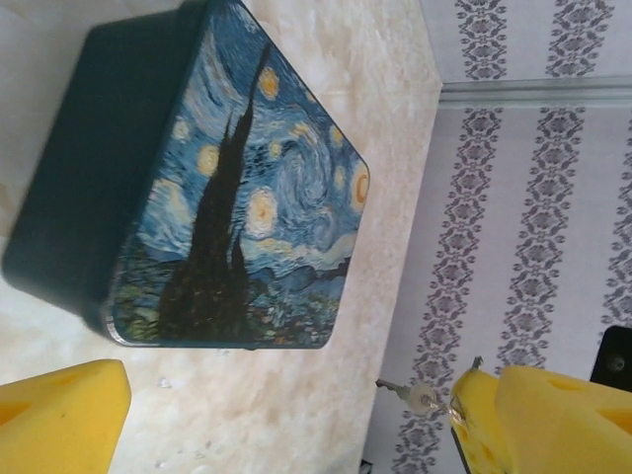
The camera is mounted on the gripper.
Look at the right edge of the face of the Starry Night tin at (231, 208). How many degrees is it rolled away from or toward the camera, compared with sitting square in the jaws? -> 60 degrees away from the camera.
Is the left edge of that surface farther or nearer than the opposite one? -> Nearer.
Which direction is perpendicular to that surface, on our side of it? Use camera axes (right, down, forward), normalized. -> (0.87, 0.15, -0.47)
